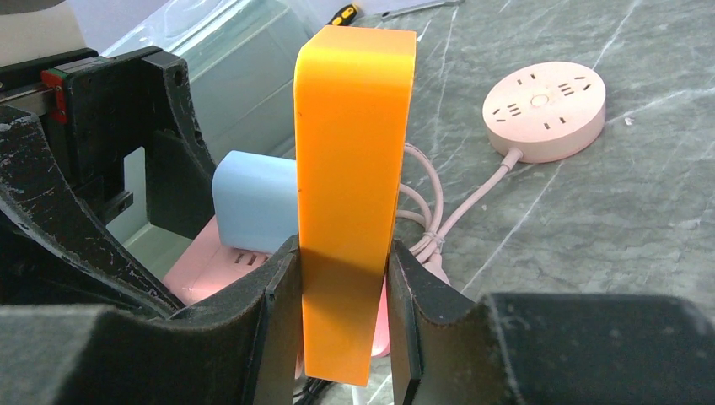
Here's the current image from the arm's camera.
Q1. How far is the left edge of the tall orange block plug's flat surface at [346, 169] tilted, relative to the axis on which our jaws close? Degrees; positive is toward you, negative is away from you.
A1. -4

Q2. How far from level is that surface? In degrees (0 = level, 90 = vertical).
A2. 72°.

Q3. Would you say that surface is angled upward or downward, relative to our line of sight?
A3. Down.

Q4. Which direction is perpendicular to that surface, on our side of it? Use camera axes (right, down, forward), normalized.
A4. [-0.09, 0.57, -0.81]

